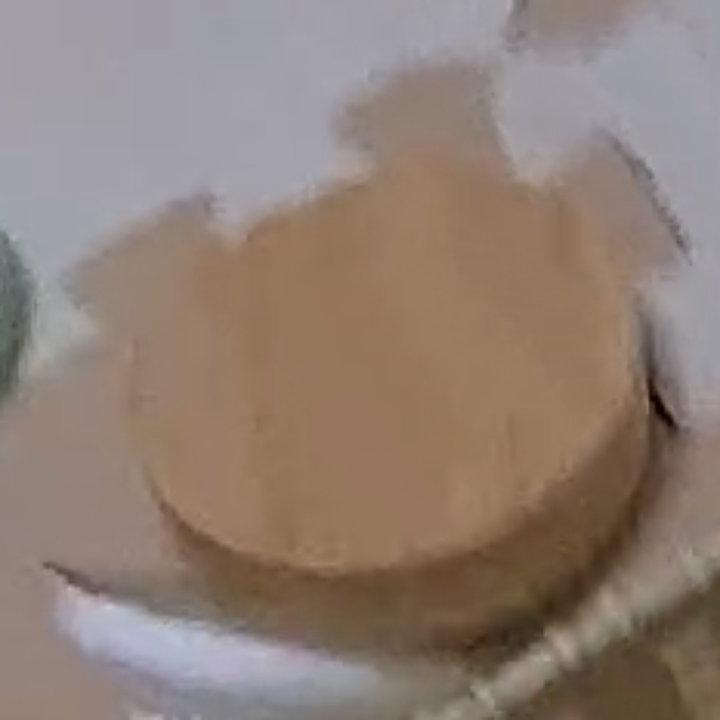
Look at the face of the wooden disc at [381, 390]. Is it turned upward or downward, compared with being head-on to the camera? up
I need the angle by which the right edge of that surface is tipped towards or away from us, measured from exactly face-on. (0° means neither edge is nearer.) towards by 16°
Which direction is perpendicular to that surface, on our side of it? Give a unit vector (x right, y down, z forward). [-0.22, -0.63, -0.74]
